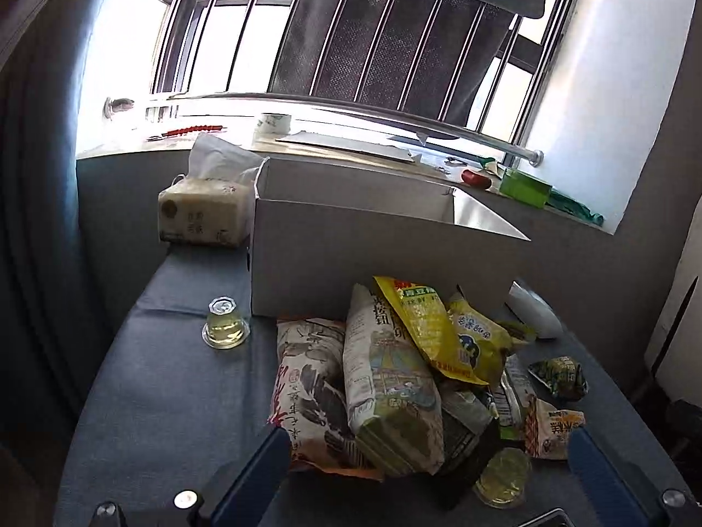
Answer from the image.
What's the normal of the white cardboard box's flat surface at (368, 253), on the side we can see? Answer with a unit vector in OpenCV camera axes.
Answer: (0.14, 0.46, -0.88)
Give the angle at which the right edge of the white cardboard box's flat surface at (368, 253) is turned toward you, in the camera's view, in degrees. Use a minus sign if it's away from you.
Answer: -12
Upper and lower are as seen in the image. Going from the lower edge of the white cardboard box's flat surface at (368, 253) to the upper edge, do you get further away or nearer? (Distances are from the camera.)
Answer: Nearer
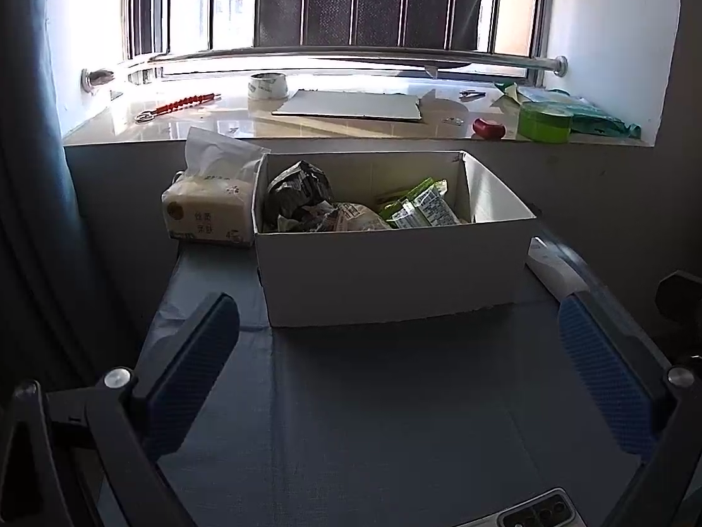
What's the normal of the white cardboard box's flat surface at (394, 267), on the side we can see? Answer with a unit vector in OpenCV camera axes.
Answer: (0.11, 0.59, -0.80)
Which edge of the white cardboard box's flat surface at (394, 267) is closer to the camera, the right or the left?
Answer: Left
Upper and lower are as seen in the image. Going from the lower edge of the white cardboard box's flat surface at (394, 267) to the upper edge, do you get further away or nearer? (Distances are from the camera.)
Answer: Nearer
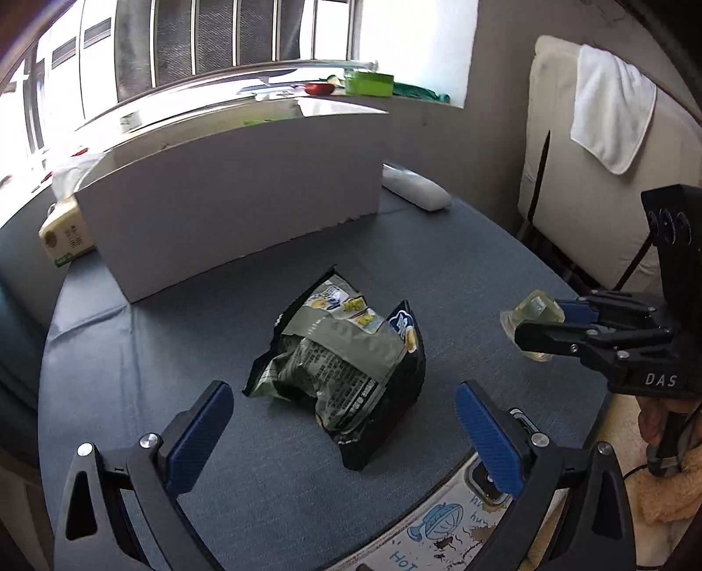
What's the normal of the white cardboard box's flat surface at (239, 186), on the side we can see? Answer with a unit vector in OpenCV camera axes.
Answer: (0.55, 0.62, -0.57)
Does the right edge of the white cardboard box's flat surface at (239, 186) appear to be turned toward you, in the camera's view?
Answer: No
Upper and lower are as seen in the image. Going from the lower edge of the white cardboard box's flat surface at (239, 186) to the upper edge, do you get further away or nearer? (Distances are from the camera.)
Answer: Nearer
